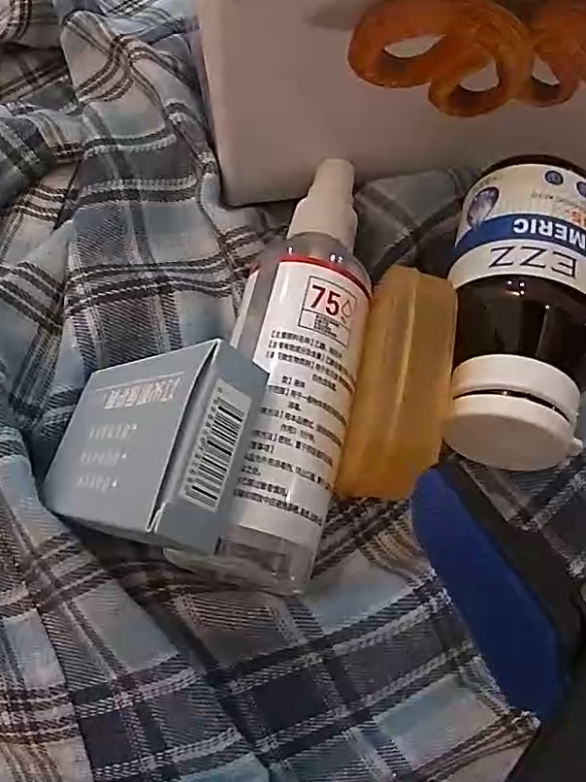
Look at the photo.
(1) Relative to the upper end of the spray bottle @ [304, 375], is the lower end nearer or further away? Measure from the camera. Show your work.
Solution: Ends: lower [263, 589]; upper [331, 158]
Axis, upper to lower (right, down, forward): [-0.15, 0.89, -0.43]
Result: Nearer.
